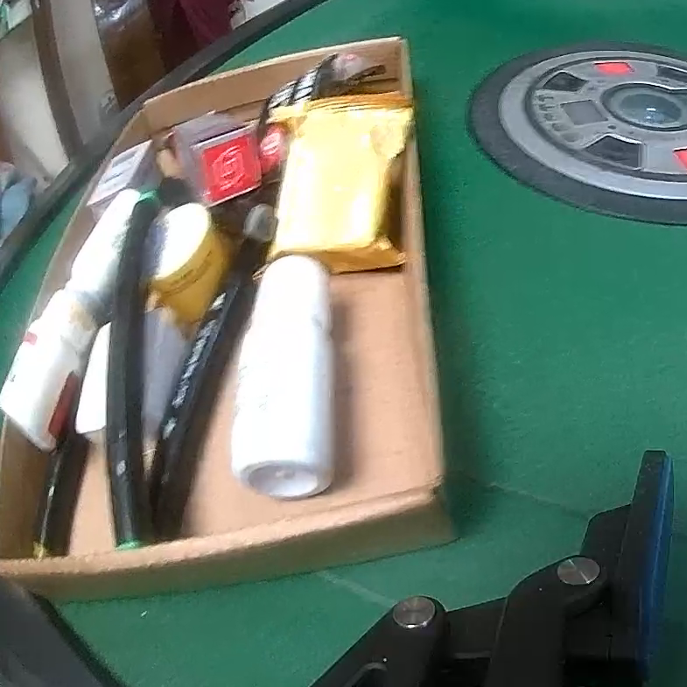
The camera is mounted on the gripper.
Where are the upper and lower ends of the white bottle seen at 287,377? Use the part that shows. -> 299,255 and 288,500
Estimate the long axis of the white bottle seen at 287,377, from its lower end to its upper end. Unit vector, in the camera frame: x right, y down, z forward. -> (0.01, -0.80, 0.60)
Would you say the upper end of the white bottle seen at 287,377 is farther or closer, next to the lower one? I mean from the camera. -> Farther.
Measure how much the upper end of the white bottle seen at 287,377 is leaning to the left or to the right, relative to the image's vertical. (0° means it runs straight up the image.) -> 3° right.
